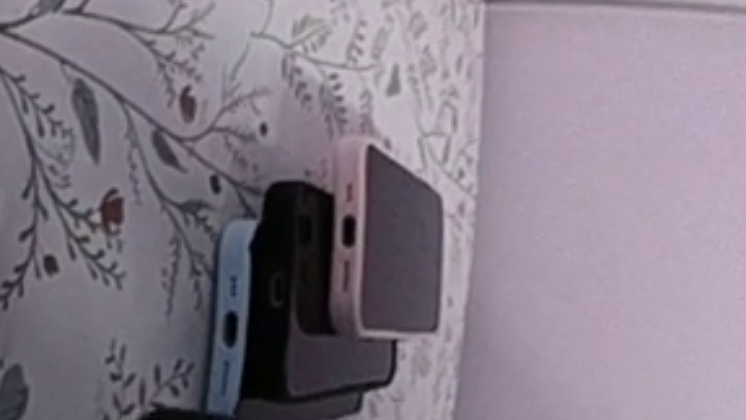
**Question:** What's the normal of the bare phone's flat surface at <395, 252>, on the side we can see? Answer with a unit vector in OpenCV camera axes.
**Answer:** (0.96, 0.00, -0.28)

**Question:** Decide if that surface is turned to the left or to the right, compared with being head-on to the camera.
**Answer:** Right

